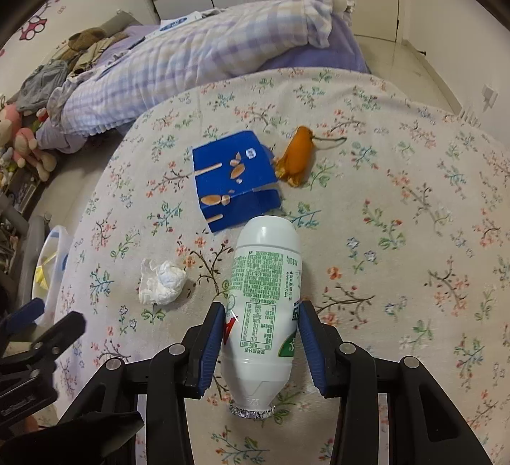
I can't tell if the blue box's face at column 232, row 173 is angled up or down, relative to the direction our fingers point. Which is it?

Up.

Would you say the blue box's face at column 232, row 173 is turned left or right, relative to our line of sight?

Left.

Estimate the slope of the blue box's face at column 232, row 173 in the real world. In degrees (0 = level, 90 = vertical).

2 degrees.

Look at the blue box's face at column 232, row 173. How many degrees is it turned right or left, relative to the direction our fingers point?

Left by 11 degrees.

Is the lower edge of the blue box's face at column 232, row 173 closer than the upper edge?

Yes.

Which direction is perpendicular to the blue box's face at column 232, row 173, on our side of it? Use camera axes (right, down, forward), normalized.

x=-0.18, y=-0.47, z=-0.87

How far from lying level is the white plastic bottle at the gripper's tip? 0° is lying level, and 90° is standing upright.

1 degree.

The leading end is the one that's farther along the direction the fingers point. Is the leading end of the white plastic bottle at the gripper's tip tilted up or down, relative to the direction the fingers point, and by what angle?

Up by 55 degrees.

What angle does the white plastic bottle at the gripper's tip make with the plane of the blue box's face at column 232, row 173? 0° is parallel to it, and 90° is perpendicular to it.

2 degrees.

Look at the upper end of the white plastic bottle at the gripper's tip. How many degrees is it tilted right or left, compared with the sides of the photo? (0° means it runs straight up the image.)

Right by 6 degrees.

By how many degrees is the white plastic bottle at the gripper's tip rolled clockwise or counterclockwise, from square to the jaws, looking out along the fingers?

Clockwise by 7 degrees.

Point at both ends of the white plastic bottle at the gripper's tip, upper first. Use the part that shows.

column 272, row 216 and column 250, row 418

